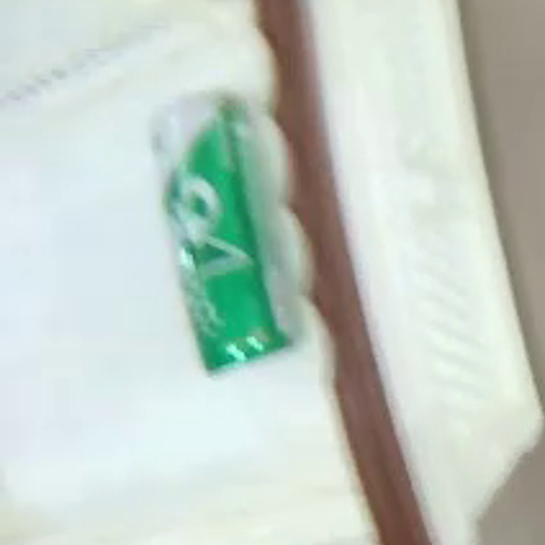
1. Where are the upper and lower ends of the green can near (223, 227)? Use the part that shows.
(205, 92) and (249, 361)
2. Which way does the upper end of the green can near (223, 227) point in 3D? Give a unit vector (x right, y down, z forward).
x=-0.21, y=-0.98, z=0.02
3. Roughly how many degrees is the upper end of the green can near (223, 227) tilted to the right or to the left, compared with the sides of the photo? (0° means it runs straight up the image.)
To the left by 9 degrees
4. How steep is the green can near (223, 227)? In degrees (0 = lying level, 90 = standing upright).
1 degree
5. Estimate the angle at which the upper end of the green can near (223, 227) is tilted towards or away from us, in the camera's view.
Away from us by 4 degrees
